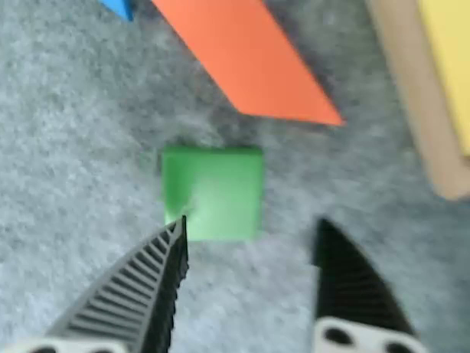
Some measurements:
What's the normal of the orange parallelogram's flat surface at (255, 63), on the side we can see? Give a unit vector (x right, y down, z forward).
(0.02, 0.37, -0.93)

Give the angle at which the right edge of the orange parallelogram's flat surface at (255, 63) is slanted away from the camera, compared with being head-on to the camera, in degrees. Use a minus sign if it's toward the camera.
4

